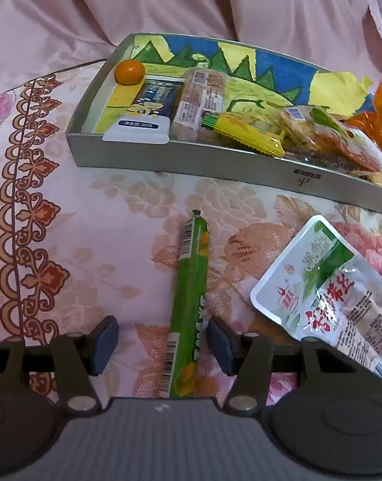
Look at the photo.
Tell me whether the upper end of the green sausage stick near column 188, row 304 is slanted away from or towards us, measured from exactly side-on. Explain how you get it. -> Ends: upper column 198, row 210; lower column 176, row 398
Axis, lower to upper (right, down, forward): [0.09, -0.88, 0.47]
Result: Away from us
